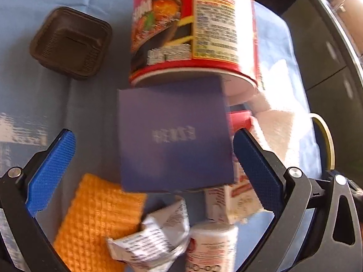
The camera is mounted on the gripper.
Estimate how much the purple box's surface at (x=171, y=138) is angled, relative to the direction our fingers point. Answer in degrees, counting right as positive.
-19
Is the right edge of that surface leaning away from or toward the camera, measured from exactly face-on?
toward
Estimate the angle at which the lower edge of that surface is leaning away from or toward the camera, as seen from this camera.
toward by 4°
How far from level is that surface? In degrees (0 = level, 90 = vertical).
33°
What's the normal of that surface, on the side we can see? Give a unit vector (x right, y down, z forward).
x=-0.11, y=-0.08, z=-0.99
